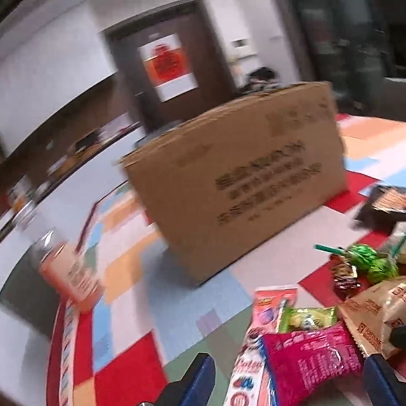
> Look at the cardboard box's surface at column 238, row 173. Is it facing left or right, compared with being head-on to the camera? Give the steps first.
Normal (right, down, forward): (0.31, 0.27, -0.91)
Result: right
